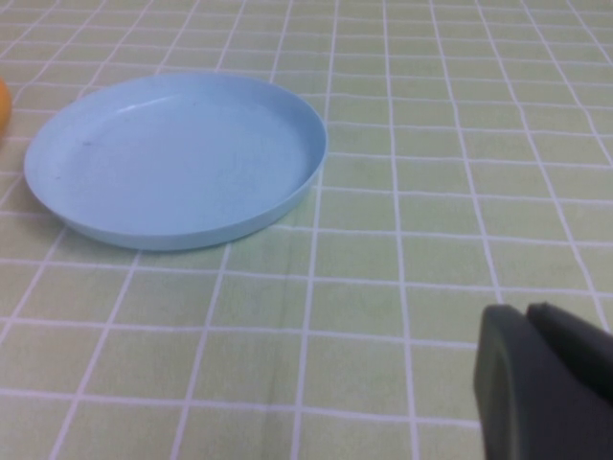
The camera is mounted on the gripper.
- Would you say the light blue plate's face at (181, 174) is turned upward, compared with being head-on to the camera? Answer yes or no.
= Yes
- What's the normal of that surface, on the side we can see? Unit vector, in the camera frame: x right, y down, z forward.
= (0.02, -0.72, -0.69)
